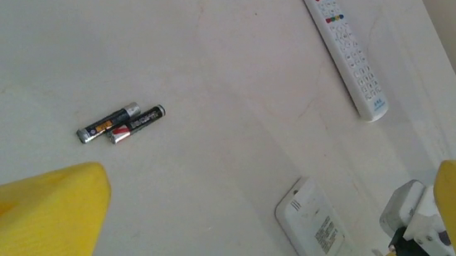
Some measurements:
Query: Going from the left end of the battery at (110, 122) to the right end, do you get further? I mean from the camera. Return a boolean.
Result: True
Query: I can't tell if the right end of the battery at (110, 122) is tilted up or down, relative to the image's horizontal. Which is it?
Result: Up
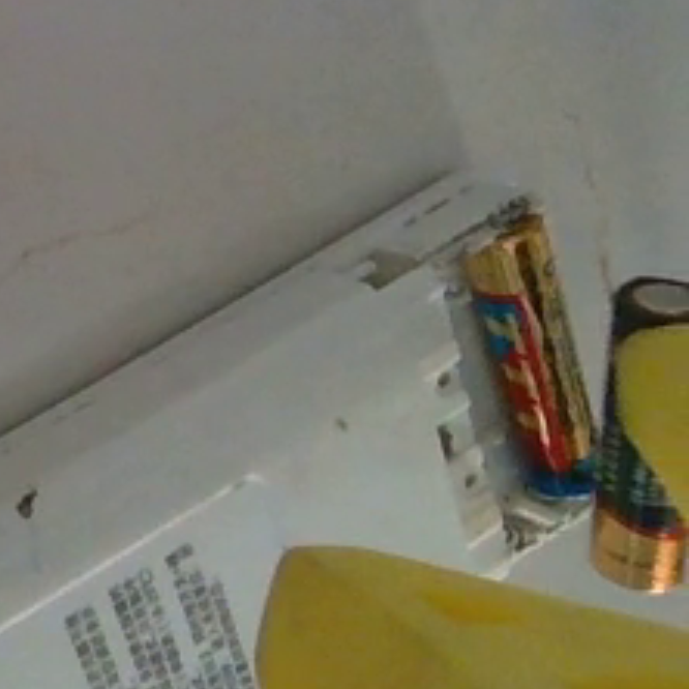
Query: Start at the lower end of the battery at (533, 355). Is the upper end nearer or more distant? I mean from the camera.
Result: Nearer
